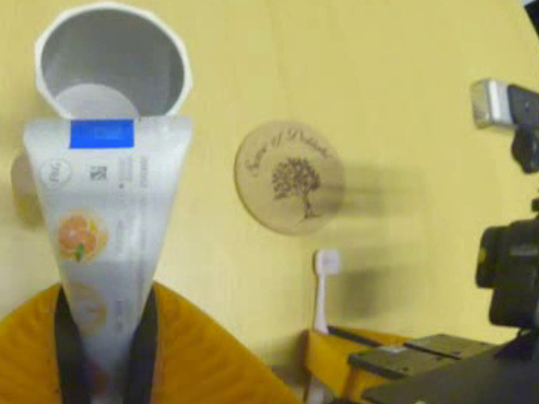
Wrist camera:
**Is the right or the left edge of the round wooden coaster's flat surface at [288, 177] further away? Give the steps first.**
Normal (right, down, forward): (0.44, -0.18, -0.88)
Result: right

